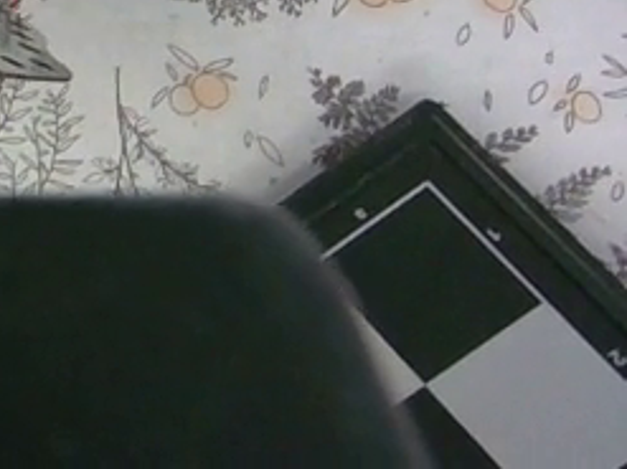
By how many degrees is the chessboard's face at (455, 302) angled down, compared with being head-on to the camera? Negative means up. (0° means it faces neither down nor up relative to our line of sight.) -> 8
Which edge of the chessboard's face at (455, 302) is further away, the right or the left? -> the right edge
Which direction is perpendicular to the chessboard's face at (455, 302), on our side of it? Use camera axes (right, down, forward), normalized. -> x=0.31, y=0.09, z=-0.95
